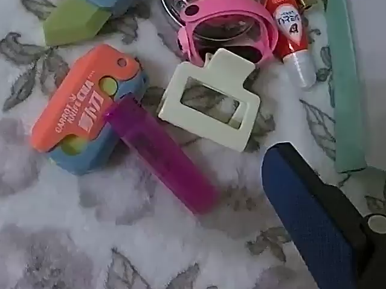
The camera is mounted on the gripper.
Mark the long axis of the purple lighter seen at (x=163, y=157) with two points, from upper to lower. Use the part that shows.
(x=117, y=104) and (x=210, y=209)
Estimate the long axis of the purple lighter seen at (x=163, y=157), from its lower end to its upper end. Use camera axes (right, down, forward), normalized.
[-0.60, -0.71, -0.37]
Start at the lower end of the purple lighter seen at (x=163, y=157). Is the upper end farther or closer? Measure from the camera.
closer
